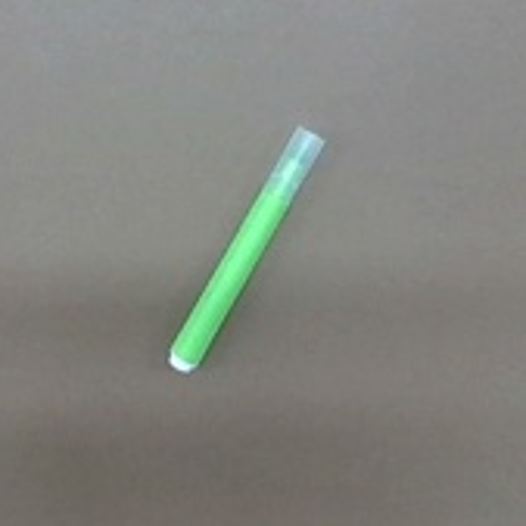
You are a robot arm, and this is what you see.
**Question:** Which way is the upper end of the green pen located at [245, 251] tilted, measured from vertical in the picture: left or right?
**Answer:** Right.

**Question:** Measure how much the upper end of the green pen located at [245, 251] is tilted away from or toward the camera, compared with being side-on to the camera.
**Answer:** 7 deg toward the camera.

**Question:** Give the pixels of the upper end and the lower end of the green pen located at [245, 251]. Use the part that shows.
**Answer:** [313, 132] and [177, 369]

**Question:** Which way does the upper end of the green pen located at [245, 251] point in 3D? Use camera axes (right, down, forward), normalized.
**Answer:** (0.50, -0.86, -0.13)

